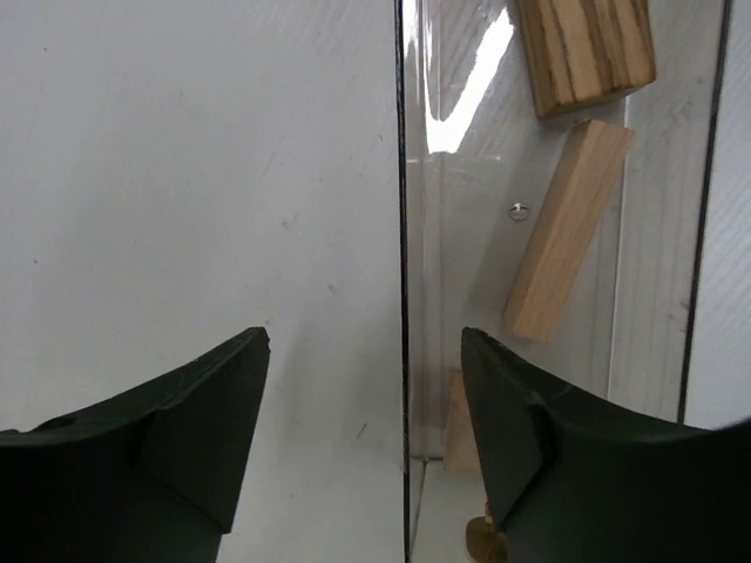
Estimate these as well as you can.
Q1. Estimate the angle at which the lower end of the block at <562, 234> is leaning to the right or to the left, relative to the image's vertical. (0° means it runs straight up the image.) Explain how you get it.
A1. Ends: lower <524, 336>; upper <603, 122>
Result: Left by 20°.

